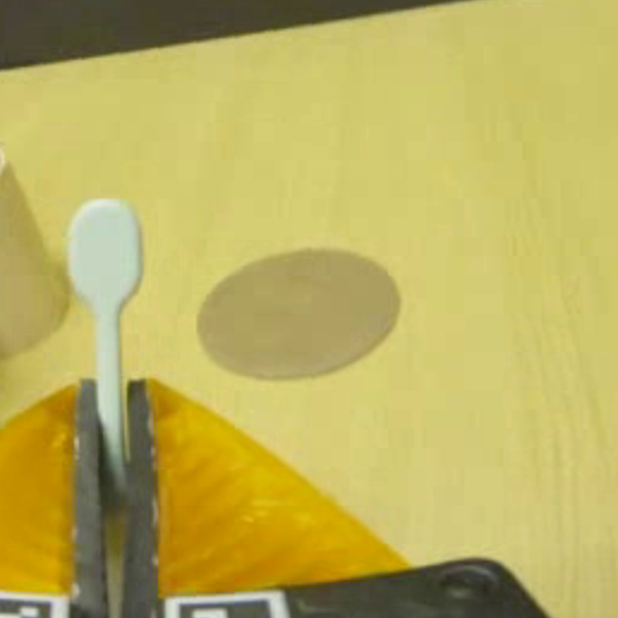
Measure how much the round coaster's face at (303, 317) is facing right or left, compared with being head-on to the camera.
12° left
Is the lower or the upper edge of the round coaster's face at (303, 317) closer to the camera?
lower
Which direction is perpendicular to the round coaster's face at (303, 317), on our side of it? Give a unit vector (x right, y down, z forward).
(-0.15, -0.70, -0.70)
